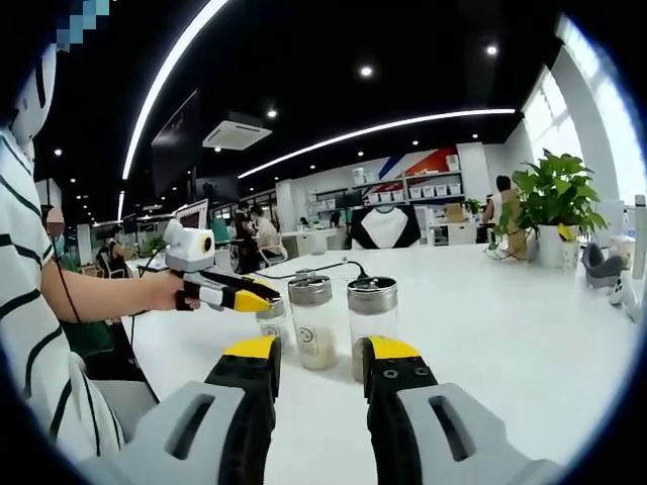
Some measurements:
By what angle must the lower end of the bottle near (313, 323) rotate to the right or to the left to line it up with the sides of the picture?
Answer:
Turn it left by 6 degrees.
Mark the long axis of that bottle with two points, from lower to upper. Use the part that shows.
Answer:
(318, 369) and (308, 276)
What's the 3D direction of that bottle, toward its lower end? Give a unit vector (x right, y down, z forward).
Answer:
[0.09, 0.99, 0.06]
